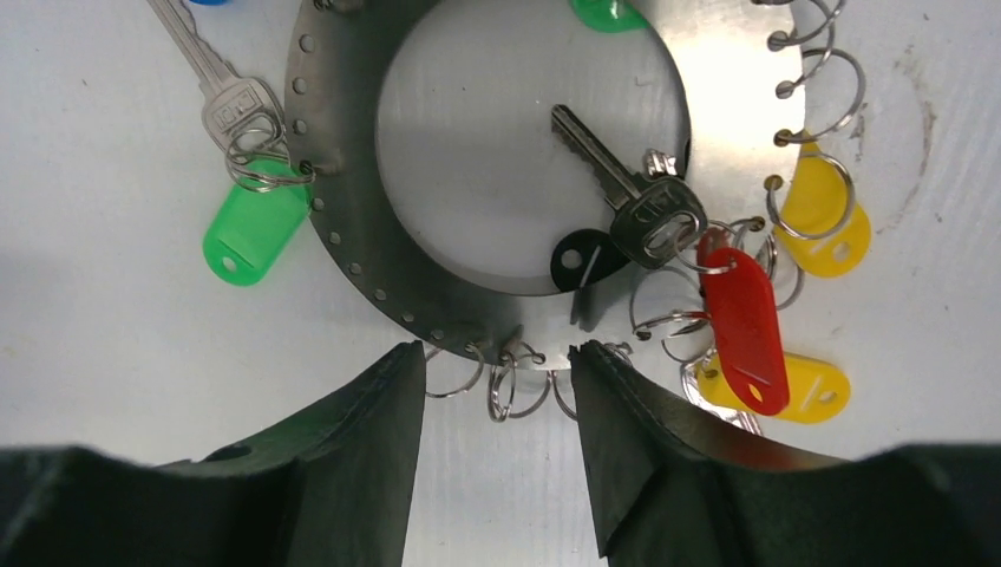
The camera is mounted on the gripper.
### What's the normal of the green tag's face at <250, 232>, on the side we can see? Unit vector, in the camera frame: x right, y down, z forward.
x=-0.07, y=0.42, z=-0.91

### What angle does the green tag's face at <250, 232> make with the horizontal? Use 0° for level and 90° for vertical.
3°

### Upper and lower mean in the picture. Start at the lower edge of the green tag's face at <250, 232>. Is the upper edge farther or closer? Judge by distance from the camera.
closer

